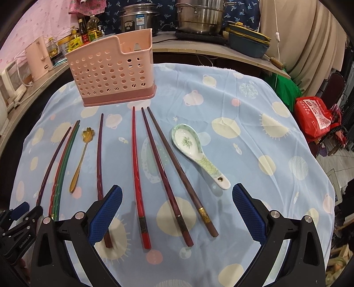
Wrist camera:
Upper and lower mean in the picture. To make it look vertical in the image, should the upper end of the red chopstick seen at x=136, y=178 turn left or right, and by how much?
Turn it 6 degrees right
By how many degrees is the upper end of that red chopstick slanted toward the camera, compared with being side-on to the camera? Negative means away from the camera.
-33
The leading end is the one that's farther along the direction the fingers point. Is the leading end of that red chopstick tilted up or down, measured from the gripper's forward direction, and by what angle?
40 degrees up
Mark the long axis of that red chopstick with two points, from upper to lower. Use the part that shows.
x=133, y=106 and x=148, y=249
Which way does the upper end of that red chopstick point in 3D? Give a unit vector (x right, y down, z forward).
x=-0.22, y=-0.78, z=0.59
